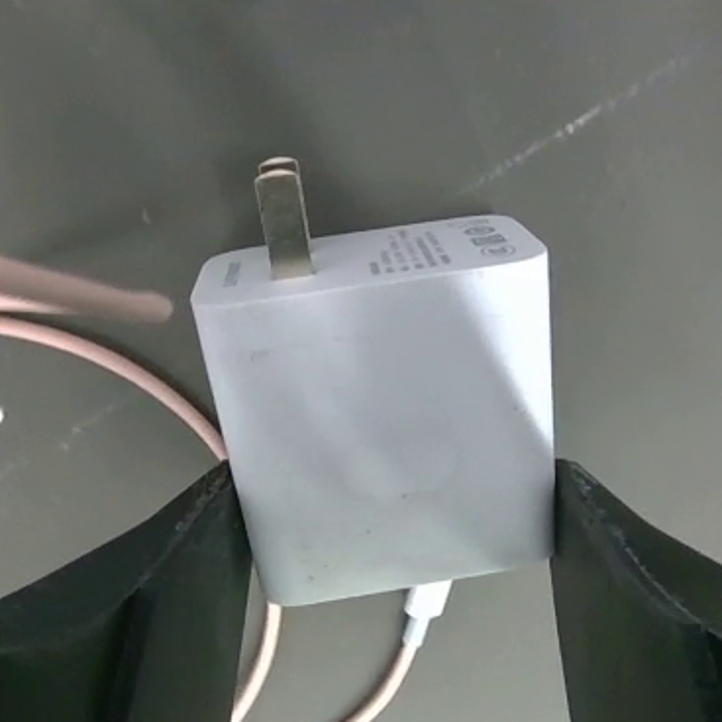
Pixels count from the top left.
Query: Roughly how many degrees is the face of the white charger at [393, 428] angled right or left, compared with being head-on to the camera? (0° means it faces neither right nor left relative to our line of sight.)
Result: 6 degrees right
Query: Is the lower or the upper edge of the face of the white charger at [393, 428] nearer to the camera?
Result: upper
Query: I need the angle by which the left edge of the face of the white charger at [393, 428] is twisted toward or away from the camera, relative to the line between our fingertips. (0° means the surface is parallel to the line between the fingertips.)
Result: 6 degrees toward
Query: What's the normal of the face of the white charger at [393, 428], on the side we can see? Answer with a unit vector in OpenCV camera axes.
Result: x=0.05, y=0.37, z=-0.93
